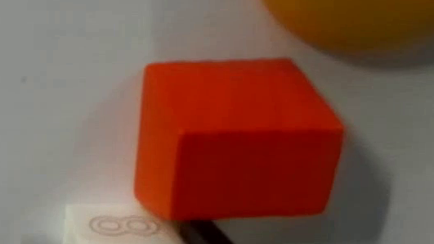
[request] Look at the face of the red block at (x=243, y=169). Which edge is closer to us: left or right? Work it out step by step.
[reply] Normal (right, down, forward): [0.33, 0.39, -0.86]
Result: The left edge
